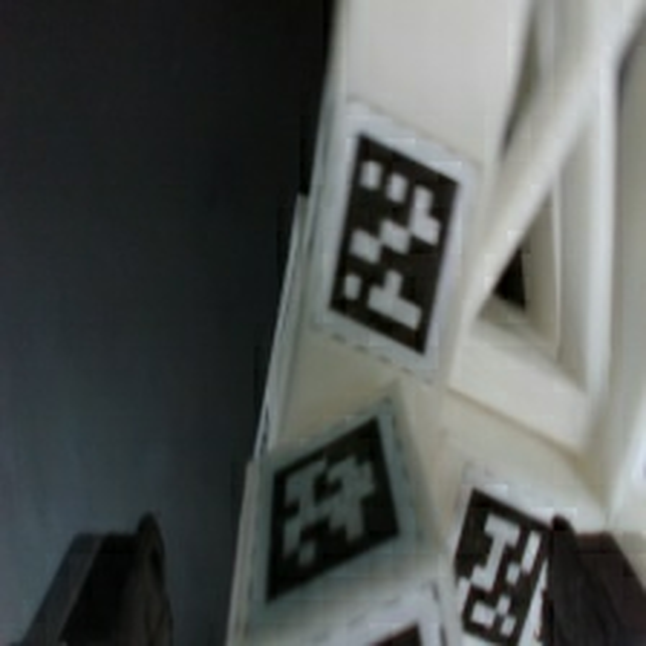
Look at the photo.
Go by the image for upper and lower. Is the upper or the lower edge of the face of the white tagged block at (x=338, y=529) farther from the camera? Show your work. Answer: Normal (right, down, forward): [-0.29, -0.88, -0.37]
Result: upper
